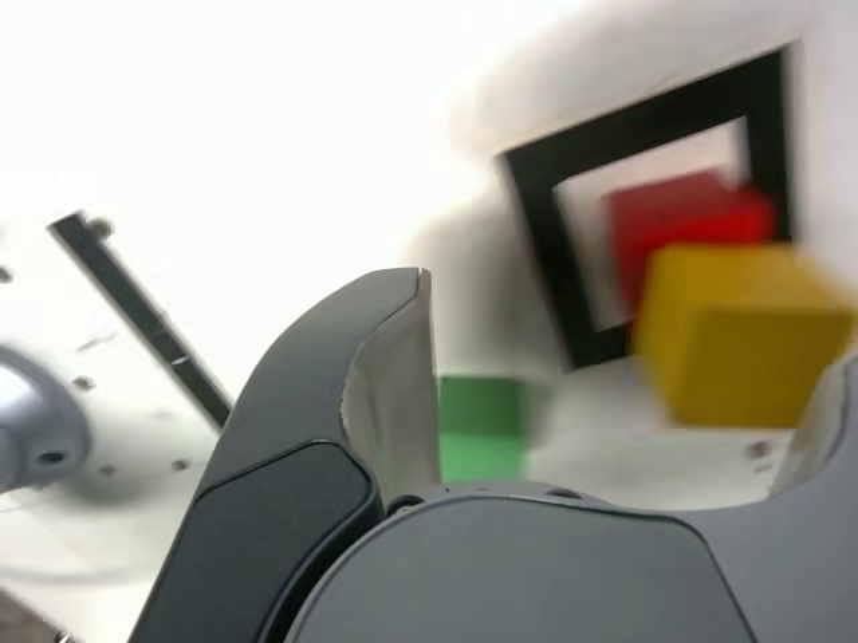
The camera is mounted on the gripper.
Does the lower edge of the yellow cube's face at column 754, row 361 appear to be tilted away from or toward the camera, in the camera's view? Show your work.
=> Normal (right, down, forward): [-0.17, 0.47, -0.86]
Result: away
